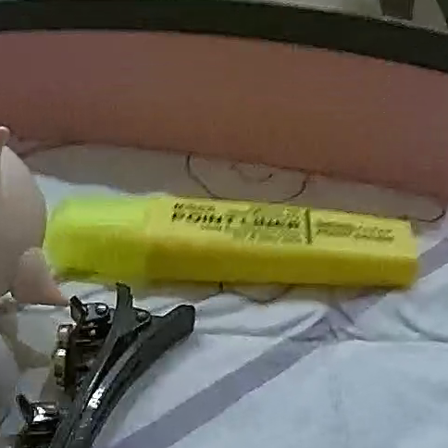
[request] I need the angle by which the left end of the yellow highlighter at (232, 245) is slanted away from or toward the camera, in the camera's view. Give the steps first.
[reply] Ends: left (44, 240); right (418, 258)
Axis, right to left (right, down, forward): (-1.00, -0.04, 0.03)
Result: 1 degree away from the camera
